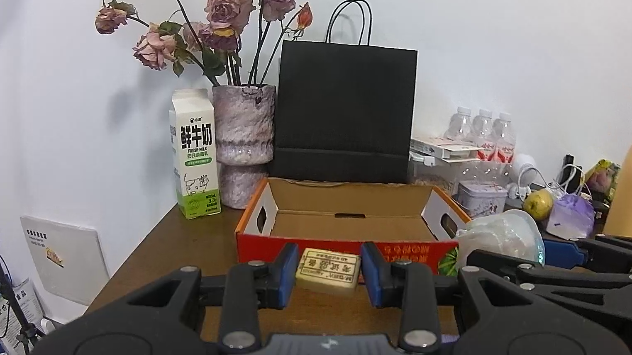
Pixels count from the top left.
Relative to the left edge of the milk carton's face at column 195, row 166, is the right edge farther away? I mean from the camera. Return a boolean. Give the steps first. Normal (right, down, forward): (0.58, 0.26, -0.77)
Result: true
